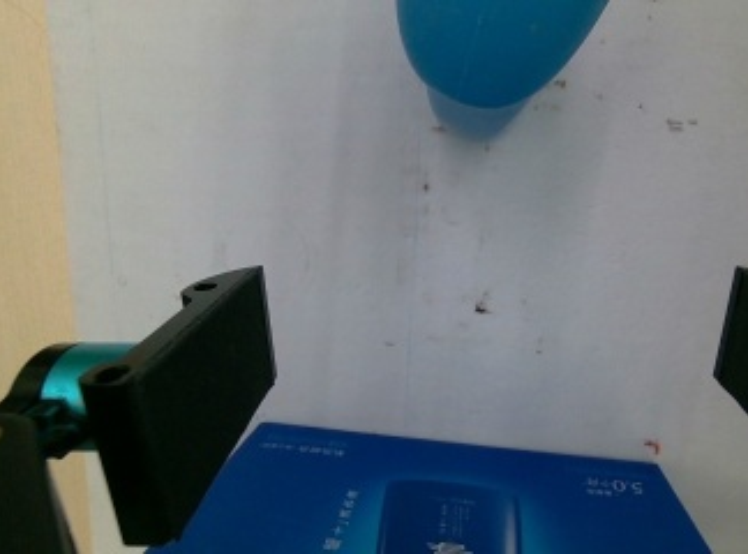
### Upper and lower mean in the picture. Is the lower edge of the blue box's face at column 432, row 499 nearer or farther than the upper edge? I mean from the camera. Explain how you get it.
Normal (right, down, forward): (0.06, -0.98, -0.20)
Result: nearer

